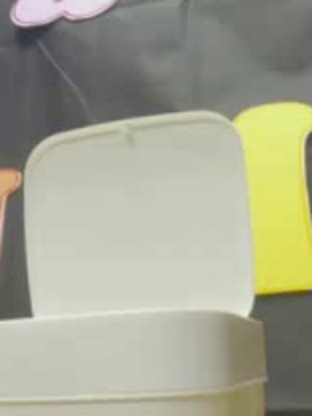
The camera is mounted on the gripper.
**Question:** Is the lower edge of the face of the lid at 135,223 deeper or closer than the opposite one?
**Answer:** closer

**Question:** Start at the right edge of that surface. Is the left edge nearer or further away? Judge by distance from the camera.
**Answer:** further away

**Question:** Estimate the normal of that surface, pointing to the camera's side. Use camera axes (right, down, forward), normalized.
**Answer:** (-0.33, -0.18, -0.92)

